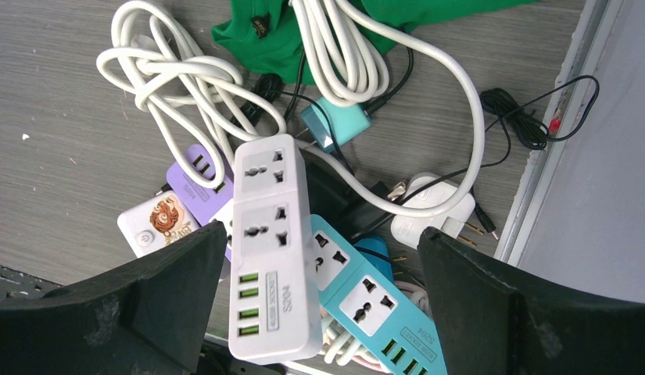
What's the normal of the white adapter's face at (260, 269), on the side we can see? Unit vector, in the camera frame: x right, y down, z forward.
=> (-0.19, -0.51, -0.84)
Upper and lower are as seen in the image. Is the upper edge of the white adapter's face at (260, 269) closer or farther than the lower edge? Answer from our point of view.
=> Farther.
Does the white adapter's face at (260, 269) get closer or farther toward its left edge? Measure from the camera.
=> Farther.
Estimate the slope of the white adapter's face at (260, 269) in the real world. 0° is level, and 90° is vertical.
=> 47°.
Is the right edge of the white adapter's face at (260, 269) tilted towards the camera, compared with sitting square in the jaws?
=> Yes.
